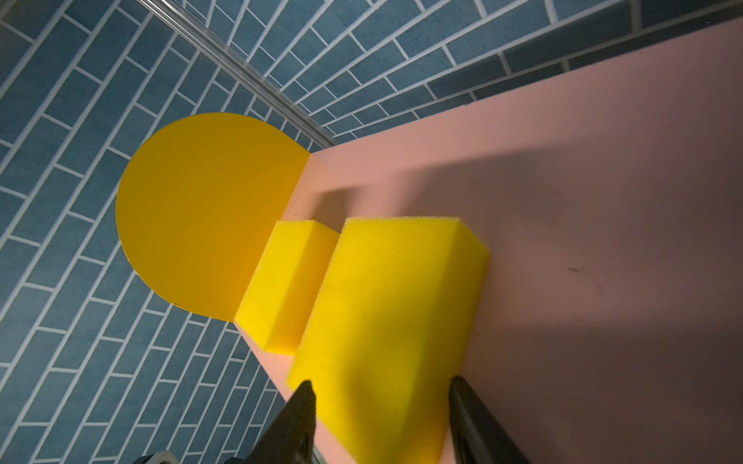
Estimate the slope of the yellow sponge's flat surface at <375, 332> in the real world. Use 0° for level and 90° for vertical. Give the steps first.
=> Normal (right, down, forward): (-0.67, -0.42, -0.62)
Up: (-0.68, -0.42, -0.60)
Result: 1 deg
